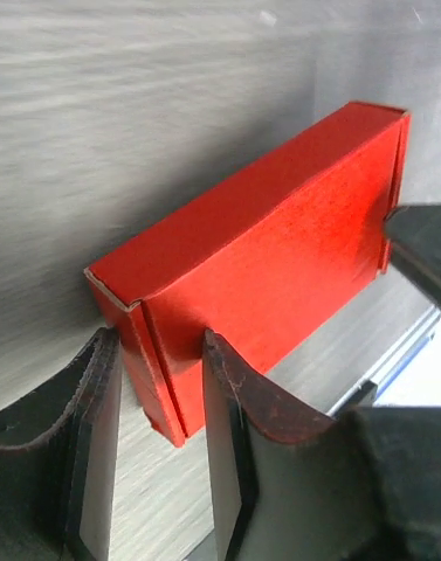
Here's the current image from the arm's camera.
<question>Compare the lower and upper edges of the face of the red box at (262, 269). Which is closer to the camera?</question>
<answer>upper</answer>
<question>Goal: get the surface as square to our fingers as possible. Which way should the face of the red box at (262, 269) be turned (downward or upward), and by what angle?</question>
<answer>turn it down by 16 degrees</answer>
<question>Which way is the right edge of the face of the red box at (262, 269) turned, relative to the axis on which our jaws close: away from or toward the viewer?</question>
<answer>away</answer>
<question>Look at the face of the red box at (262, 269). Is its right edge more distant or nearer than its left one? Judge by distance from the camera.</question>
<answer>more distant</answer>
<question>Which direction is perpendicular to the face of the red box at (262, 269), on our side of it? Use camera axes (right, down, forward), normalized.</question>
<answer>[0.68, 0.44, -0.58]</answer>
